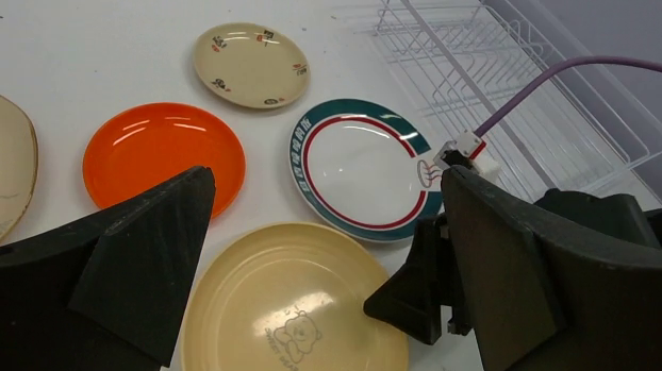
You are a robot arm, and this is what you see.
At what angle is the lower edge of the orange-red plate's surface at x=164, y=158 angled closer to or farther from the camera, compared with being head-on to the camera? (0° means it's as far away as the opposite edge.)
32° closer to the camera
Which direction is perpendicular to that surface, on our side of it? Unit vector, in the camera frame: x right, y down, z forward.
[0.31, -0.48, -0.82]
